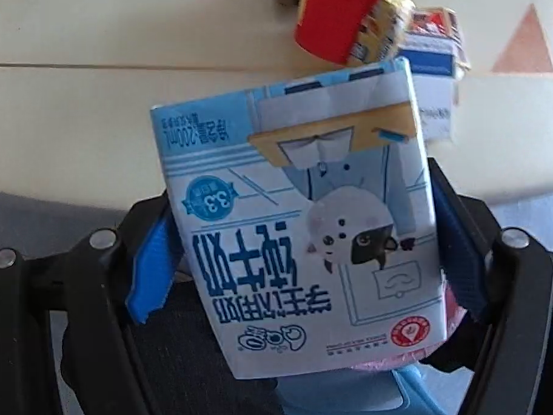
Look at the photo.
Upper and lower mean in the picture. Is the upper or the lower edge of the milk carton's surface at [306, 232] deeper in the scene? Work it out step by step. Normal (right, down, forward): [-0.06, 0.28, -0.96]
Result: lower
